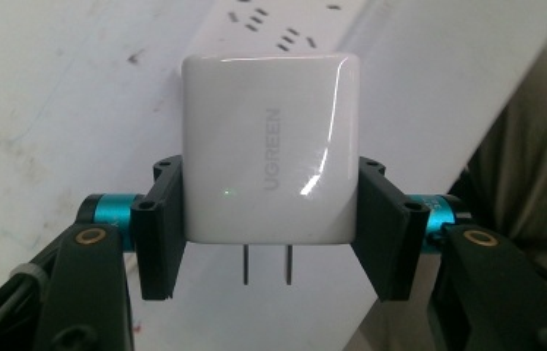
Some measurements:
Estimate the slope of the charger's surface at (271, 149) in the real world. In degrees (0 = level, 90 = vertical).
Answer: 6°.
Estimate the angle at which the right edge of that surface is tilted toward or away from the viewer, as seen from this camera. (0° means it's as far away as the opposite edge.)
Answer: Away by 4°.
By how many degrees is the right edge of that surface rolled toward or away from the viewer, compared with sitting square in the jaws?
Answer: Toward by 2°.
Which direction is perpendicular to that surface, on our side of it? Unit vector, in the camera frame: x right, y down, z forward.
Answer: x=0.08, y=0.09, z=-0.99
